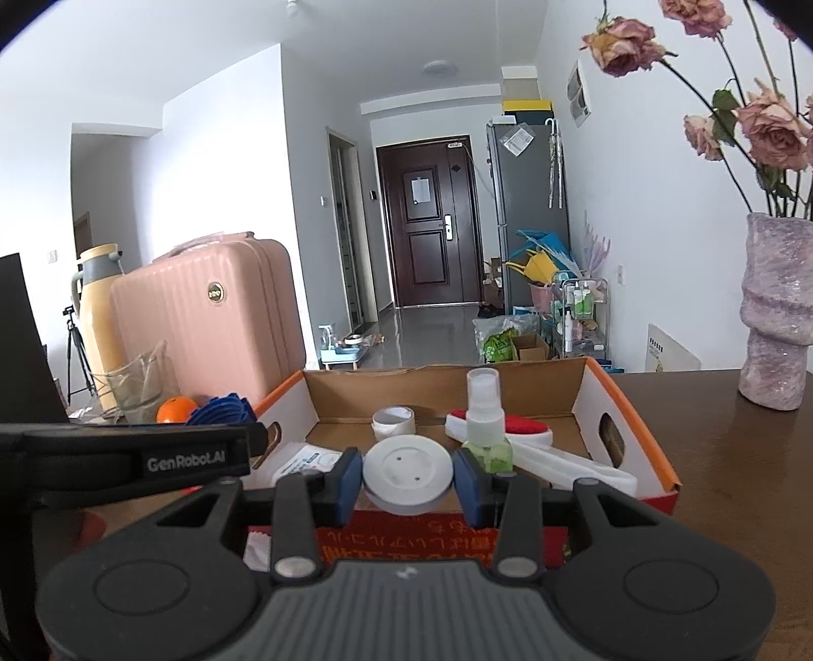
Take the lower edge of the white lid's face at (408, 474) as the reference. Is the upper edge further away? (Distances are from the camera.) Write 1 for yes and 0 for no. 1
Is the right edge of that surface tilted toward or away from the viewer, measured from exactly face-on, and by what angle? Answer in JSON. {"direction": "toward", "degrees": 4}
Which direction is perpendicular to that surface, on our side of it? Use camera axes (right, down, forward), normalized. x=-0.07, y=-0.82, z=-0.57
